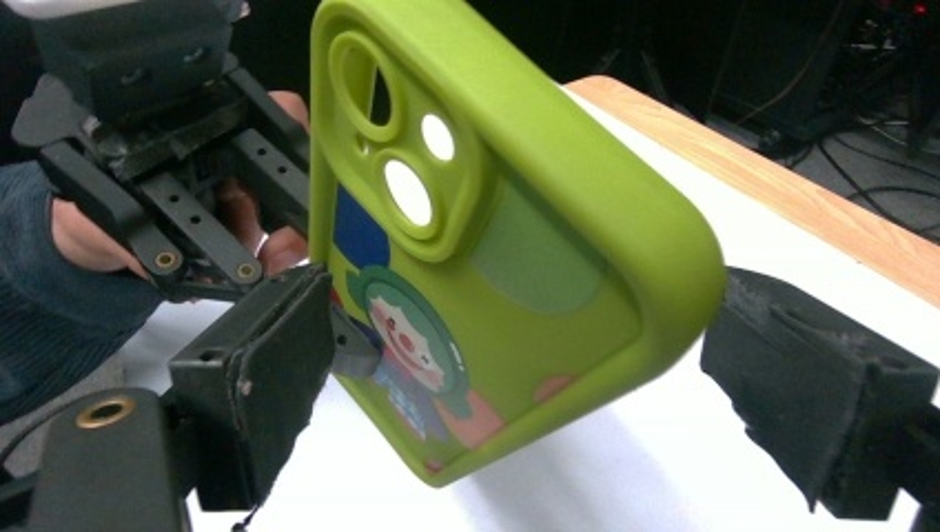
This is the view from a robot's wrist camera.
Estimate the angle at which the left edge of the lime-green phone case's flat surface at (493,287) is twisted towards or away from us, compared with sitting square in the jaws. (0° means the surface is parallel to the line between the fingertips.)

41° away from us

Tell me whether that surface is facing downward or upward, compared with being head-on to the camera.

downward

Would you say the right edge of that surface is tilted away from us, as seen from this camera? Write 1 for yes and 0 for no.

0

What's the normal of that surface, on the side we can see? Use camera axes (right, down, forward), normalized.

(-0.66, 0.52, -0.54)

